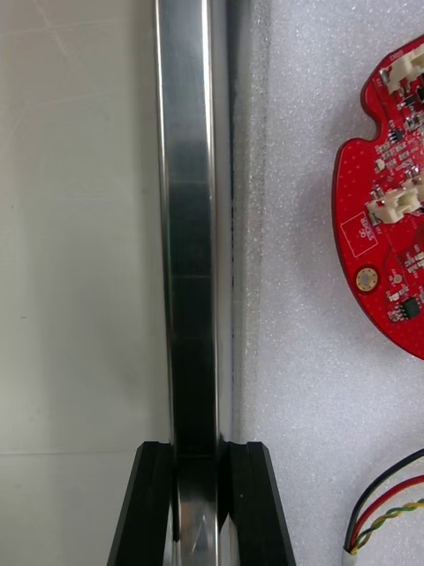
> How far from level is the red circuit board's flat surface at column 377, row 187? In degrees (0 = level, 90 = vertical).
7°
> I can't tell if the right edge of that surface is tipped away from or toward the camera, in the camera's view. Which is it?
Away
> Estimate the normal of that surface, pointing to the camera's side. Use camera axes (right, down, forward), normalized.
[0.10, 0.12, -0.99]
